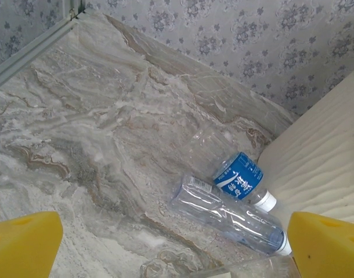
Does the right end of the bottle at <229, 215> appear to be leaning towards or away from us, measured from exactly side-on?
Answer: away
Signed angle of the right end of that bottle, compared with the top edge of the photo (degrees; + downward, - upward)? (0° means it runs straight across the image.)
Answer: 29
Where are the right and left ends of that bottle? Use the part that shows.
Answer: <291, 250> and <176, 186>
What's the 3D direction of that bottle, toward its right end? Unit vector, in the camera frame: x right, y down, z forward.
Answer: x=0.86, y=0.50, z=0.12
